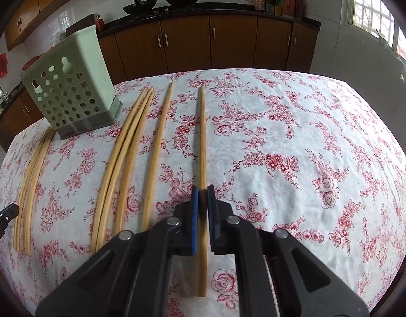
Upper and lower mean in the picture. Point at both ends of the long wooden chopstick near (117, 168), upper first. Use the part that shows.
(152, 89) and (98, 251)
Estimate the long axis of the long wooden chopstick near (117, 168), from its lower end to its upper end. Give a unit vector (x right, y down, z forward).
x=0.02, y=-0.82, z=0.58
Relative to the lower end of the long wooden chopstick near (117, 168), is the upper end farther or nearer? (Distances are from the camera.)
farther
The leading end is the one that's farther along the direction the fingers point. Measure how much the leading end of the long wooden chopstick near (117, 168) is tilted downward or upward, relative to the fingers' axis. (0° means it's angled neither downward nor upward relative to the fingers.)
38° up
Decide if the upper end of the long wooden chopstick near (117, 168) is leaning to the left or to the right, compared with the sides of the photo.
right
